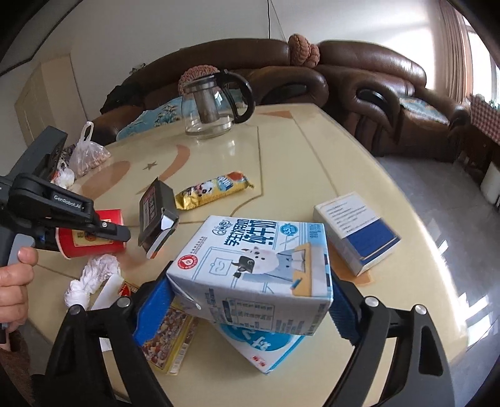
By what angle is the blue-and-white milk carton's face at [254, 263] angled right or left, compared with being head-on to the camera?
Left by 2 degrees.
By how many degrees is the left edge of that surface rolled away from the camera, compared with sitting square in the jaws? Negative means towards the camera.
3
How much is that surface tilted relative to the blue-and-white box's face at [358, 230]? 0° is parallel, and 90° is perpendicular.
15 degrees.
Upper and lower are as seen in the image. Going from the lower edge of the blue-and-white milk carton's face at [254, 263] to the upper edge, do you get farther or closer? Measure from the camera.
Farther.
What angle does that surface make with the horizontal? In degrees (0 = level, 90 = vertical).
14 degrees.
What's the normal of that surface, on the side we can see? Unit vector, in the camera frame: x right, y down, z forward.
[-0.04, -0.88, -0.47]
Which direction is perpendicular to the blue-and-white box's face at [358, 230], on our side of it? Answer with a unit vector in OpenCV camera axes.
[-0.14, -0.74, -0.66]
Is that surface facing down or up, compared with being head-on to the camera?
Up.
